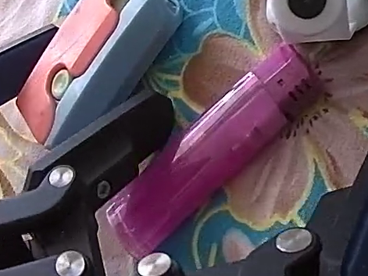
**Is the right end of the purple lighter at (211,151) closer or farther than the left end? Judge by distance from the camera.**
Closer.

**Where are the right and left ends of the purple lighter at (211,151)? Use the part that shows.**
(308,62) and (119,241)

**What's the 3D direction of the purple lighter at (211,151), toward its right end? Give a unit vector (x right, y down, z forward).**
[0.72, -0.64, -0.28]

